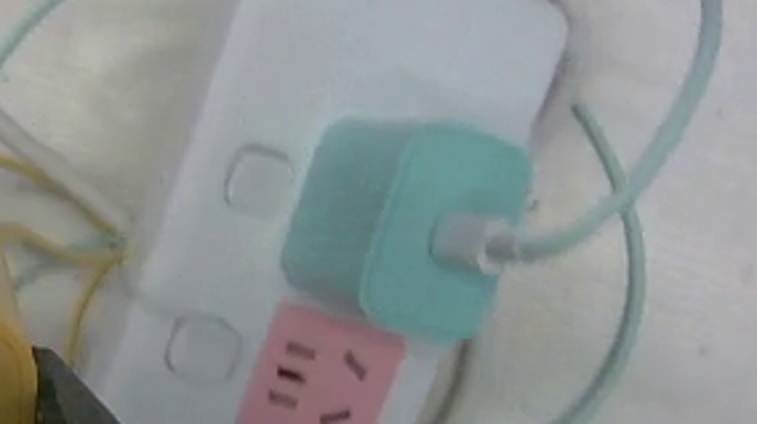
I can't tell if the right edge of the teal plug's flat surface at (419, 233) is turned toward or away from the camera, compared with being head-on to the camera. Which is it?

Away.

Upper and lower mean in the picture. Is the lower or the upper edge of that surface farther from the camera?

Lower.

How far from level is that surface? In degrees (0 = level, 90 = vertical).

27°.

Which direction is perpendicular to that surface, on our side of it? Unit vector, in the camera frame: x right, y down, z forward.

[0.43, 0.14, -0.89]

